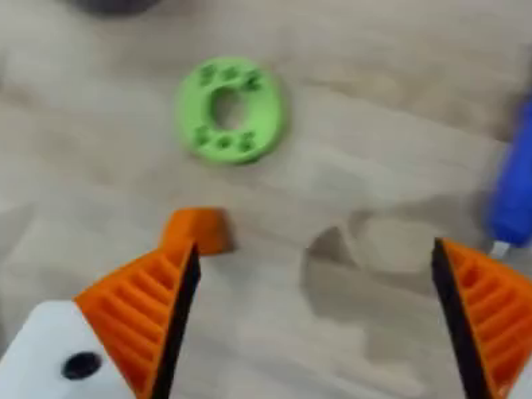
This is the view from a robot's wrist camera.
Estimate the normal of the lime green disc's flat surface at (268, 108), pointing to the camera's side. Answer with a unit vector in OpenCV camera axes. [-0.24, -0.07, -0.97]
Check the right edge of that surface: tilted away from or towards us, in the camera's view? Towards
